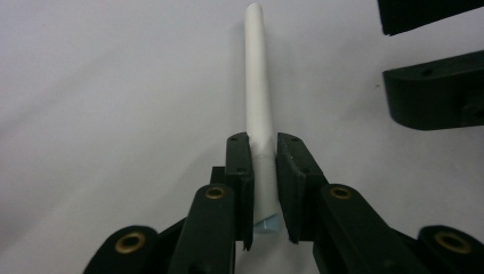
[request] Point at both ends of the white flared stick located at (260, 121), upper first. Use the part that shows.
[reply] (251, 4) and (268, 232)
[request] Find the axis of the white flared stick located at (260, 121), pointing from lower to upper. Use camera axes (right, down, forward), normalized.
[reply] [-0.02, -0.84, 0.53]
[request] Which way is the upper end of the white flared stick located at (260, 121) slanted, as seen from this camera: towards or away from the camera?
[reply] away from the camera
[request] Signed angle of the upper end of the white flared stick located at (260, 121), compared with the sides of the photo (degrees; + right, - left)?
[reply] -4
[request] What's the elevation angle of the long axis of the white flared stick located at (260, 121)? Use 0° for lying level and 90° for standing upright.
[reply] 0 deg
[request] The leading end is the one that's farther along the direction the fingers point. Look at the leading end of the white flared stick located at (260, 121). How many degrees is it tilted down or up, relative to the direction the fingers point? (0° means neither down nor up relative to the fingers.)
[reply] up by 40 deg
